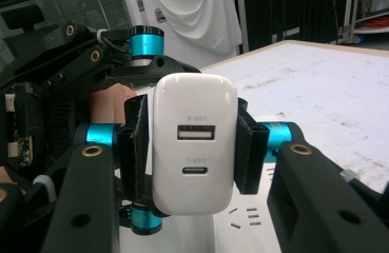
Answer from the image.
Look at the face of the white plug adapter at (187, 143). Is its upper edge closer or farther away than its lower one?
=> closer
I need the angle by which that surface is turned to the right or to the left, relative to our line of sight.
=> to the right by 12 deg
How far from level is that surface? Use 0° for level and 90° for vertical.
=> 70 deg
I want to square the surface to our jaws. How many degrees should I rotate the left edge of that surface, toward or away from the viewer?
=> turn it away from the viewer by 6 deg
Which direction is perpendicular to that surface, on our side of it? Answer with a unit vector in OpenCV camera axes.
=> [0.24, 0.10, -0.97]
